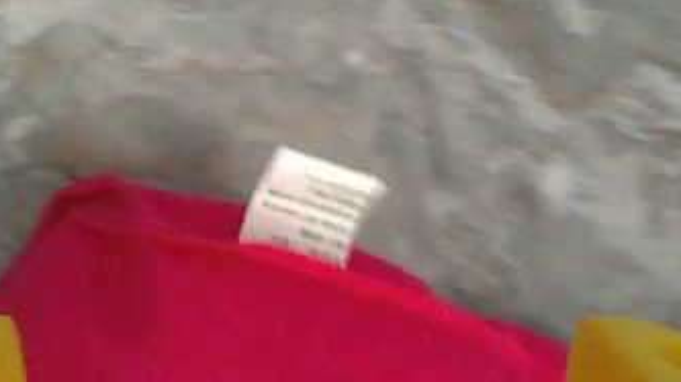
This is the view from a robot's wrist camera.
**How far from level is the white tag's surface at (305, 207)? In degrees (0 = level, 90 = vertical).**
23 degrees

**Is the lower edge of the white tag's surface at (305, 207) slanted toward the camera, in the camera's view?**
no

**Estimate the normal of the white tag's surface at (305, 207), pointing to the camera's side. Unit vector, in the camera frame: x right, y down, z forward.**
(0.12, 0.35, -0.93)

